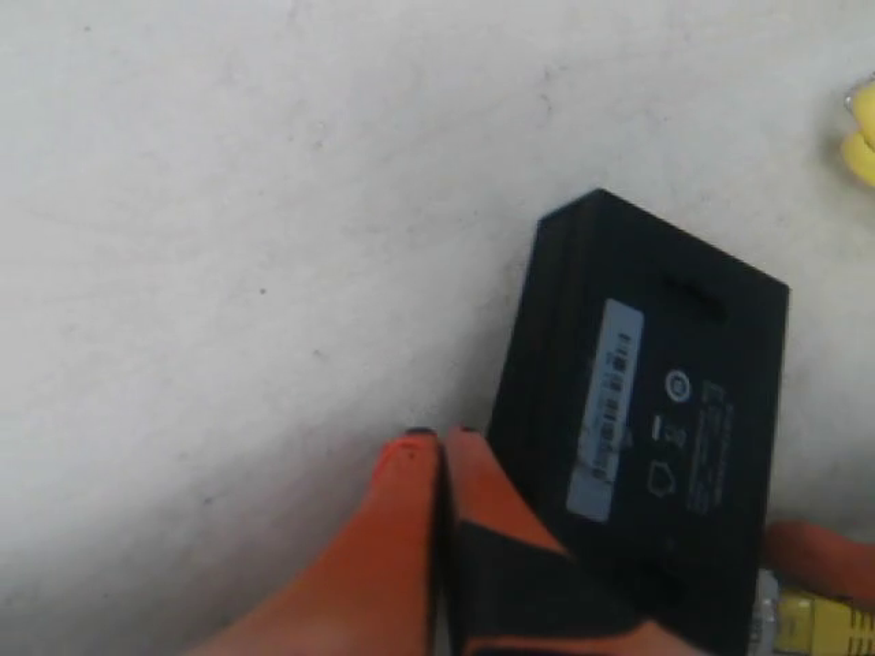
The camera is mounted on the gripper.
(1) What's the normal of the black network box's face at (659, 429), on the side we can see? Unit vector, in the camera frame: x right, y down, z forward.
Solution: x=0.42, y=-0.14, z=-0.90
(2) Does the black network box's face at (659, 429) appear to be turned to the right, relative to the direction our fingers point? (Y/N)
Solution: Y
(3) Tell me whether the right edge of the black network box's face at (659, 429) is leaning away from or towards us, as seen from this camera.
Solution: Away
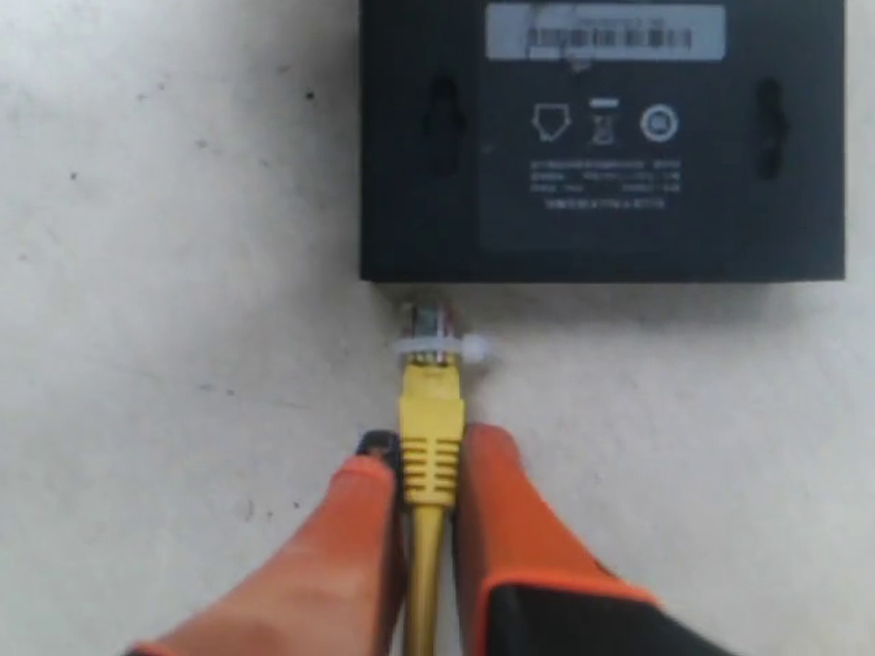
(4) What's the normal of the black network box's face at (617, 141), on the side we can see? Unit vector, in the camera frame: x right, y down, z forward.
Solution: x=0.04, y=0.02, z=-1.00
